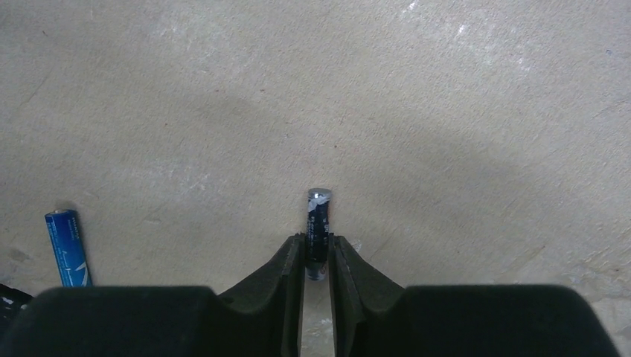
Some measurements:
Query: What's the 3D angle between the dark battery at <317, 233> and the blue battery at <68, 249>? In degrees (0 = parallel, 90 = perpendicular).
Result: 6°
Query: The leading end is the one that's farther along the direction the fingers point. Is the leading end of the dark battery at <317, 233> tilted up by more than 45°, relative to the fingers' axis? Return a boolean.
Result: True
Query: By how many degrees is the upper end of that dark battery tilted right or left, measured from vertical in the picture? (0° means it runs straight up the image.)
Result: Right by 3°
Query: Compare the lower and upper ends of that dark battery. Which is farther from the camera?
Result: Lower
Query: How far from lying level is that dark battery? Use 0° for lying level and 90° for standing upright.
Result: 0°
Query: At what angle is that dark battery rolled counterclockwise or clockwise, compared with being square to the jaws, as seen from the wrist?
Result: Clockwise by 3°
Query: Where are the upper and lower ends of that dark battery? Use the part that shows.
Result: <319, 188> and <315, 280>
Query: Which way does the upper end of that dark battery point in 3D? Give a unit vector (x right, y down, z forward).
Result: x=0.04, y=-0.98, z=-0.17
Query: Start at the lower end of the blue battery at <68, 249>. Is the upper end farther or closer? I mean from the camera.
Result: Closer
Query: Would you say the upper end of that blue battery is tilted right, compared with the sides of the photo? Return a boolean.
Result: False
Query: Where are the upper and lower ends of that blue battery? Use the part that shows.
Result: <59, 209> and <77, 290>
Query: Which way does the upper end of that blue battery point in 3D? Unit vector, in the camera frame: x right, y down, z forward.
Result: x=-0.07, y=-0.98, z=-0.17
